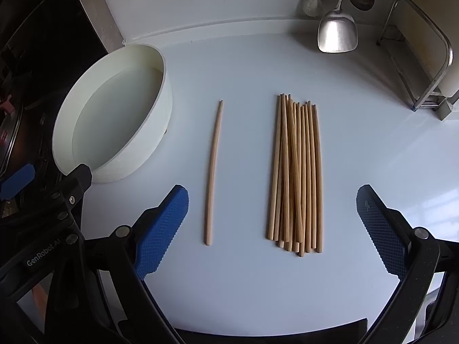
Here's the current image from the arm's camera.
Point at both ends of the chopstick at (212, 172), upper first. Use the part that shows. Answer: (221, 100) and (207, 245)
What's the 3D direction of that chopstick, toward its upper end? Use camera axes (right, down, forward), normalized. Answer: x=0.07, y=-0.95, z=0.31
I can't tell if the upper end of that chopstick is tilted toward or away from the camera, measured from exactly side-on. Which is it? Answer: Away.
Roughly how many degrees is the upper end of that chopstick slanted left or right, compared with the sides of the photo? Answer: Right by 5°.
